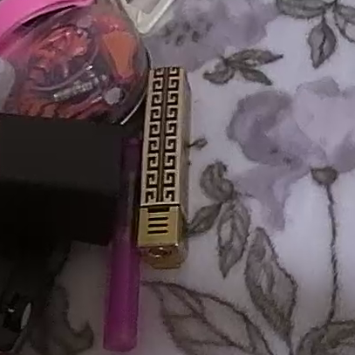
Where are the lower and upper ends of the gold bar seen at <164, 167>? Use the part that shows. <161, 268> and <169, 66>
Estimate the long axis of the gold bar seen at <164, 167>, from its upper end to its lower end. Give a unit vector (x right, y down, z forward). (-0.02, 0.88, -0.48)
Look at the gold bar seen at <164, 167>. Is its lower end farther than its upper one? No
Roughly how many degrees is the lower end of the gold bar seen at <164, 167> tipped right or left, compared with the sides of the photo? Left by 2°
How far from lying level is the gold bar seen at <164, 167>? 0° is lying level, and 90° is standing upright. 0°
